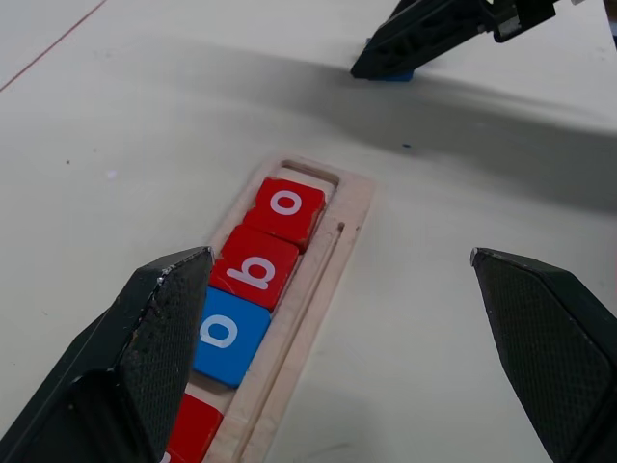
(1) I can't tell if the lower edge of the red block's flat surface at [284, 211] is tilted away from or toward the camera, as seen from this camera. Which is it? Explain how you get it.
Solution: Normal (right, down, forward): x=0.03, y=-0.54, z=-0.84
Result: toward
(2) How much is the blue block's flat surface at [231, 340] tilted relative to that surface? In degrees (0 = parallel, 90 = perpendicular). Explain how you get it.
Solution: Normal (right, down, forward): x=0.07, y=-0.55, z=-0.83
Other normal: x=0.03, y=-0.54, z=-0.84
Result: 3 deg
